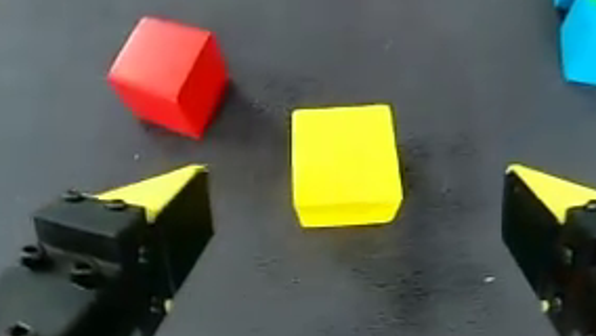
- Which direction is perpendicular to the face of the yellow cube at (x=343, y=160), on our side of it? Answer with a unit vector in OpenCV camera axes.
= x=-0.10, y=-0.32, z=-0.94
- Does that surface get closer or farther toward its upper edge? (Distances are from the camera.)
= farther
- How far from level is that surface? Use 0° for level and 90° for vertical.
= 1°
